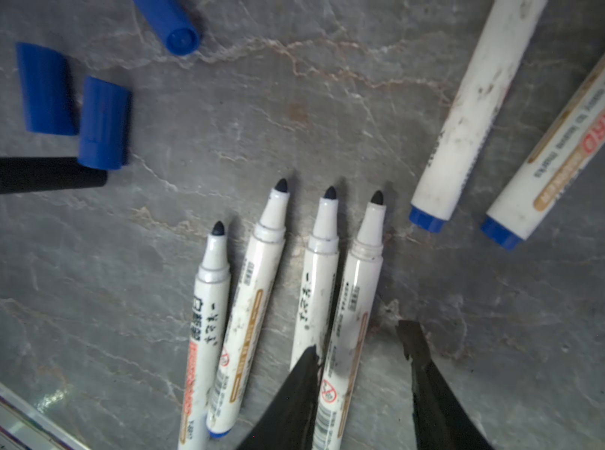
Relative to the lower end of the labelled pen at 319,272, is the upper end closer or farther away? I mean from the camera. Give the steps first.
Ends: upper 331,186; lower 304,371
Axis, lower to upper (right, down, forward): (0.13, -0.96, -0.23)
Result: closer

